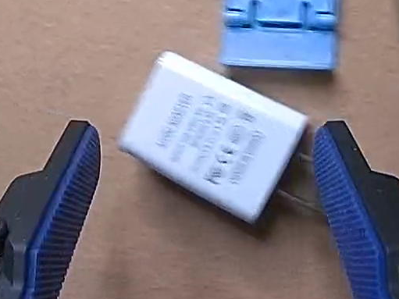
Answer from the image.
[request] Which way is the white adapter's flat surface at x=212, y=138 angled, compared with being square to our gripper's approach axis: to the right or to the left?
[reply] to the left
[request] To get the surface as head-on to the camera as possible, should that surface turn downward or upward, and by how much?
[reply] turn it upward by 3°
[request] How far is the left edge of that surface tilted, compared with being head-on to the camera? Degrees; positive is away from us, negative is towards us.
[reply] 14
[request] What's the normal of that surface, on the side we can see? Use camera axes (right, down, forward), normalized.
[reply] [-0.26, 0.08, -0.96]
